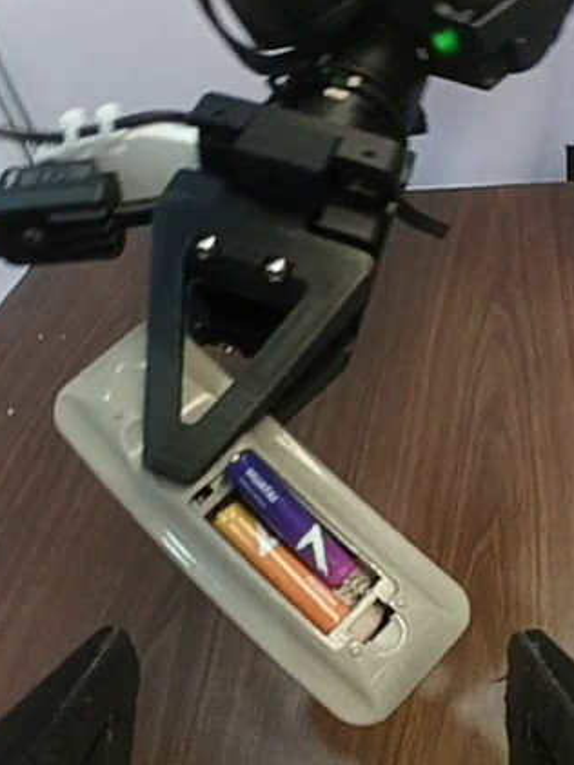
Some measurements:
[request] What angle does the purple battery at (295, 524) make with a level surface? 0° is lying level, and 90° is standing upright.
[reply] 35°
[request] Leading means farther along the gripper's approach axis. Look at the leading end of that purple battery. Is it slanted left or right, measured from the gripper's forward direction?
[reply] left
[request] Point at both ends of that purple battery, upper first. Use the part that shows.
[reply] (236, 458) and (355, 588)
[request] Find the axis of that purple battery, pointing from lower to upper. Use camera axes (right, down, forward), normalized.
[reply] [-0.67, -0.73, 0.16]
